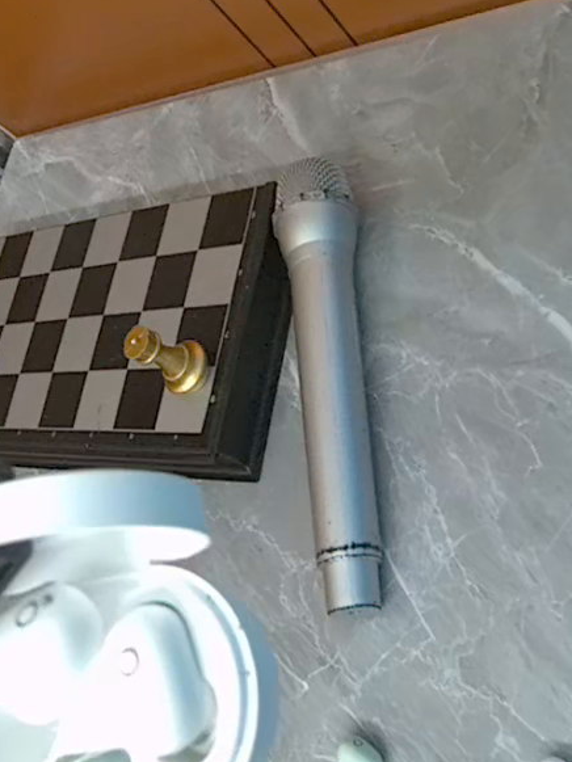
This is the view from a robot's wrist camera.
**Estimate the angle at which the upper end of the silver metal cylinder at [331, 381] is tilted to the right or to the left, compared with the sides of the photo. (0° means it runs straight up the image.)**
to the left by 6°

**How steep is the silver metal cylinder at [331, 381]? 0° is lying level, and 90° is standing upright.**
4°

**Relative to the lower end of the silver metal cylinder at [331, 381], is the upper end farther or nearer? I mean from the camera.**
farther

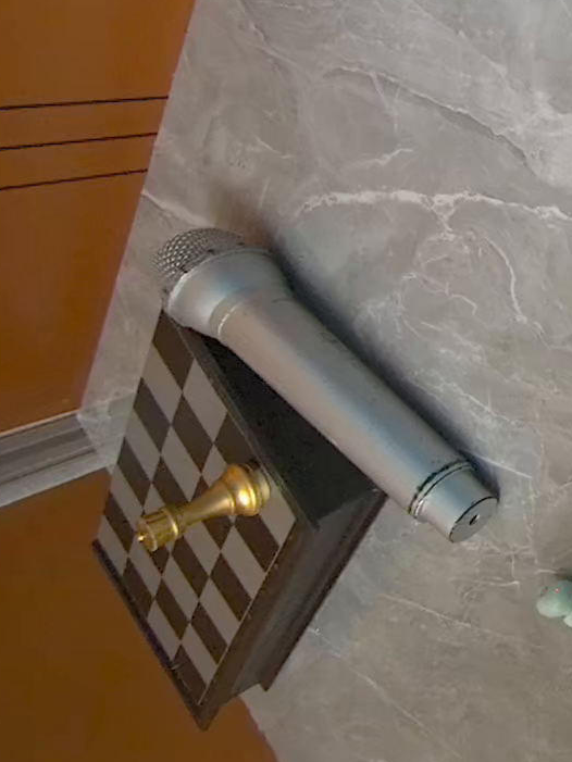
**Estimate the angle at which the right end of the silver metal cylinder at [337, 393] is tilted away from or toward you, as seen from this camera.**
toward me by 36°

